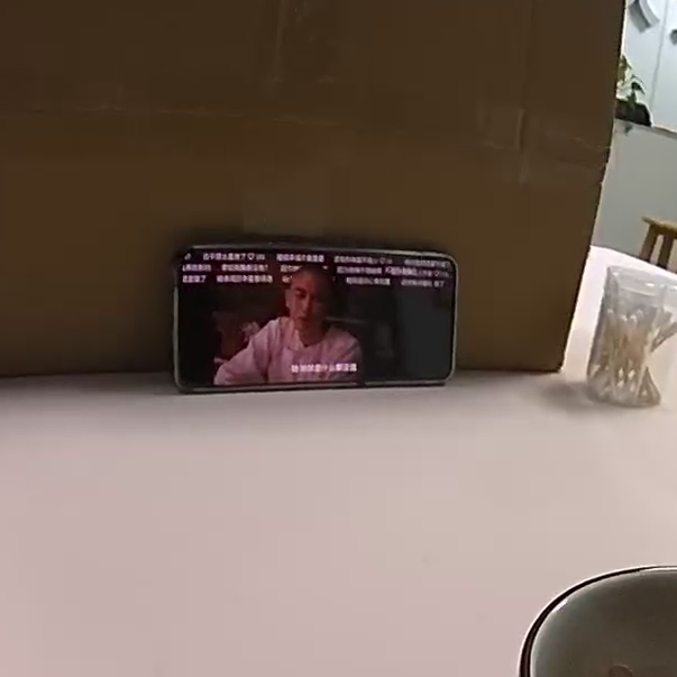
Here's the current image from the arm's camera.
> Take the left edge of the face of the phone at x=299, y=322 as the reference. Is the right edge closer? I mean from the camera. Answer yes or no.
no
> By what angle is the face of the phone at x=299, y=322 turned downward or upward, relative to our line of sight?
downward by 3°
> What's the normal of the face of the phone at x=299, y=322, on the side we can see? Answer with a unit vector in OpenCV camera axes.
(0.39, 0.06, -0.92)
